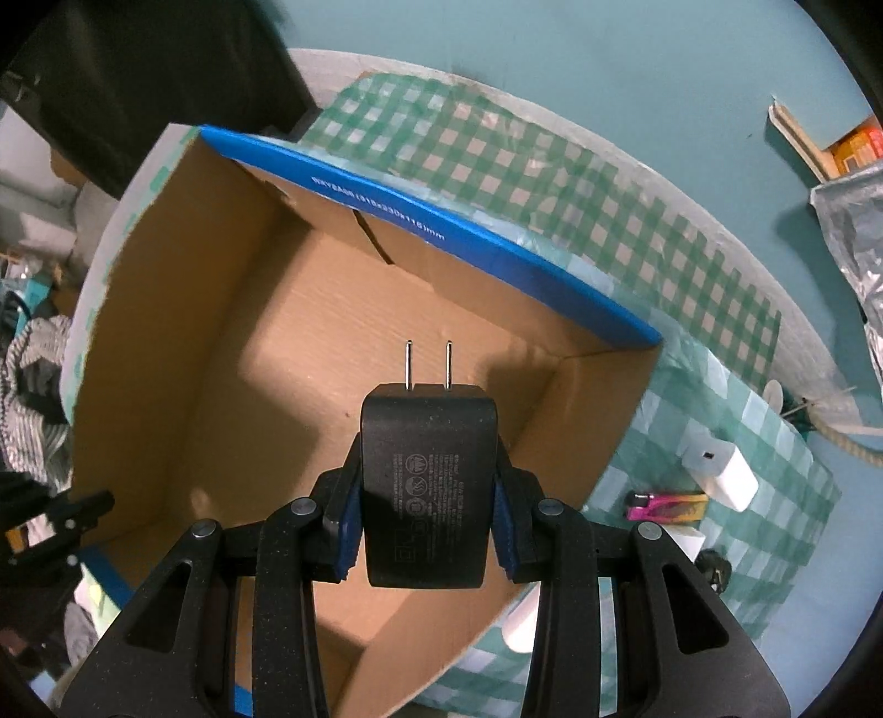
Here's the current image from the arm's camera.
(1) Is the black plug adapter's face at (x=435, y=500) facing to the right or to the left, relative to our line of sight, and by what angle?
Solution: 2 degrees to the right
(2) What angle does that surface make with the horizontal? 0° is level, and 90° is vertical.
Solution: 5 degrees
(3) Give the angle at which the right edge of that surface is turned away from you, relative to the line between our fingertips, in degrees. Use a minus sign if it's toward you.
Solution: 0
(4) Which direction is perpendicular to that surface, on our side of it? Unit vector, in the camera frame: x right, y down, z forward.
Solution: x=0.04, y=-0.02, z=-1.00
